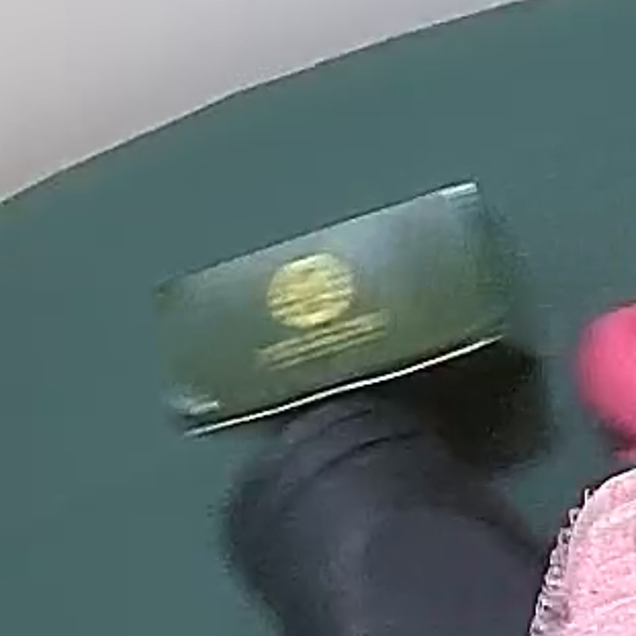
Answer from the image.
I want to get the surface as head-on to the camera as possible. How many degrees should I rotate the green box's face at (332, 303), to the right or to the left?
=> Turn it 14 deg right.
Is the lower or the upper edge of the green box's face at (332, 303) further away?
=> Upper.
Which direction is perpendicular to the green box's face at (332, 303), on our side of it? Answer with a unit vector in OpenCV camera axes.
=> [-0.24, -0.13, -0.96]
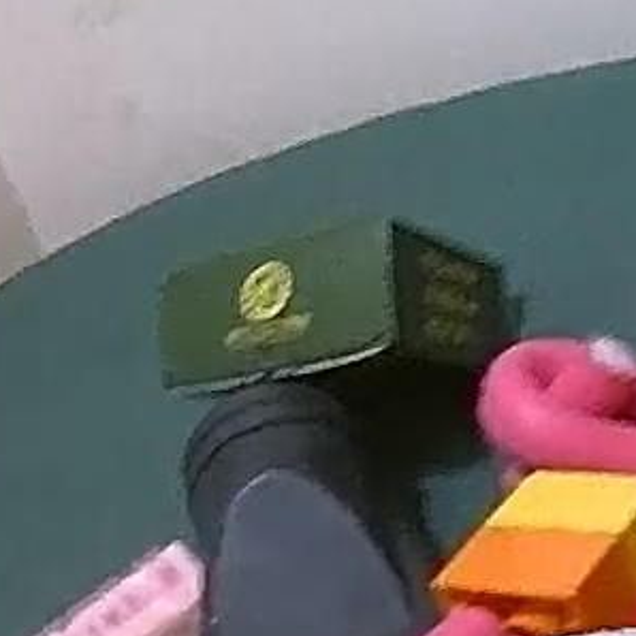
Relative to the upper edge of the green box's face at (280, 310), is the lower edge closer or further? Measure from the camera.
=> Closer.
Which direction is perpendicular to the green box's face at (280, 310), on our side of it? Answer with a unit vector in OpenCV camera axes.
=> [-0.53, -0.16, -0.83]
